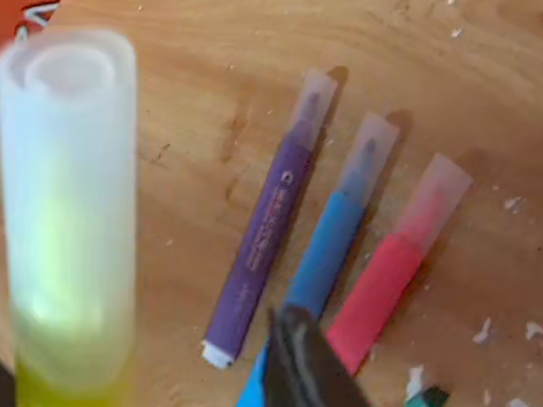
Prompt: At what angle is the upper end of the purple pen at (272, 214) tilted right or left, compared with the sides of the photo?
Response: 21° right.

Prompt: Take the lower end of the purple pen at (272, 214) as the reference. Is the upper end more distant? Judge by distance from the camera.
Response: Yep.

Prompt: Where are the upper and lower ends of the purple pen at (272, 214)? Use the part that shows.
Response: (326, 75) and (213, 365)

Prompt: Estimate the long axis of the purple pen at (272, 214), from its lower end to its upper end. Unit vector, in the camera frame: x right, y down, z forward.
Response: x=0.41, y=-0.89, z=0.21

